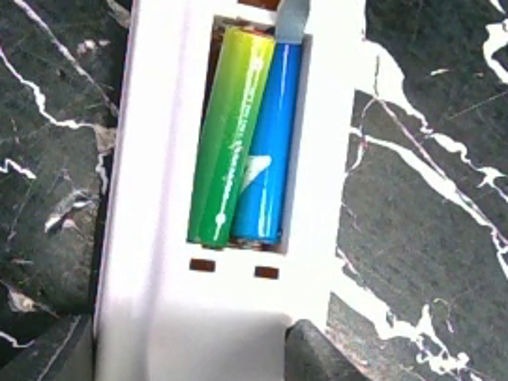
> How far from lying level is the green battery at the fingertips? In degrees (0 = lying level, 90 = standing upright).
8 degrees
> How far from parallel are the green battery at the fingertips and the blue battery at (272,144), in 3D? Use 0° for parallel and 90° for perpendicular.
5 degrees
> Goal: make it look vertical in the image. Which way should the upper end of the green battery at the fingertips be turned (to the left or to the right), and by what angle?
Turn it 12 degrees to the left
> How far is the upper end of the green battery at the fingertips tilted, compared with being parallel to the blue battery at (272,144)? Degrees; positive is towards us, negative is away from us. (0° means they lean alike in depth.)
4
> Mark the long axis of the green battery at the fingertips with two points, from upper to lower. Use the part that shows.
(250,30) and (204,245)
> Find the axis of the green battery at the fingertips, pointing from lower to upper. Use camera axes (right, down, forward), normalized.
[0.21, -0.98, -0.02]
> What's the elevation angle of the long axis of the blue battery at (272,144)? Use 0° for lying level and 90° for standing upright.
3 degrees
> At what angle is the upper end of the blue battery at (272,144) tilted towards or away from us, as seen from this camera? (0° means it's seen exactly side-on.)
7 degrees away from us
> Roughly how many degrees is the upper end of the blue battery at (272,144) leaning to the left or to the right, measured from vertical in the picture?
9 degrees to the right
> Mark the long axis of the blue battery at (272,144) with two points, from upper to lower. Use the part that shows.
(288,42) and (255,242)
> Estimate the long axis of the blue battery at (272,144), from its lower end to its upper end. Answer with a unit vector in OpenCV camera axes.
[0.16, -0.99, 0.05]
